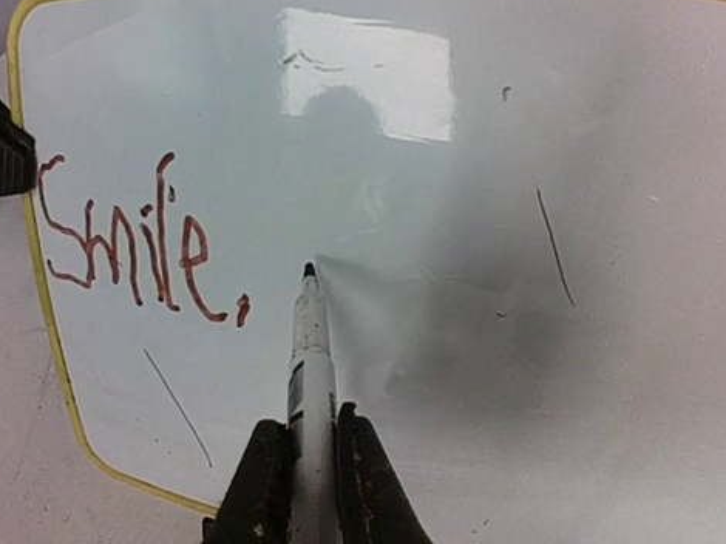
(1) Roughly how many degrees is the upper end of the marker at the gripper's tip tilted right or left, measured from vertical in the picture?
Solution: left by 1 degree
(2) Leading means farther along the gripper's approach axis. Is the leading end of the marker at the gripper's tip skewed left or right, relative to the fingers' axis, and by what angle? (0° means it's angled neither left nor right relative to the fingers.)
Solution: 0 degrees
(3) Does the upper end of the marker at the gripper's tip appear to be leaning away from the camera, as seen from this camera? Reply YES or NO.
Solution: YES
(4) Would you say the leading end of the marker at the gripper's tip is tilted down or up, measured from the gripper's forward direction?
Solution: down
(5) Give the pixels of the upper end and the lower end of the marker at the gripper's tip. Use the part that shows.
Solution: <311, 263> and <314, 543>
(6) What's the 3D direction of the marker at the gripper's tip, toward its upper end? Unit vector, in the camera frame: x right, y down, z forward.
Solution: [-0.10, -0.40, 0.91]
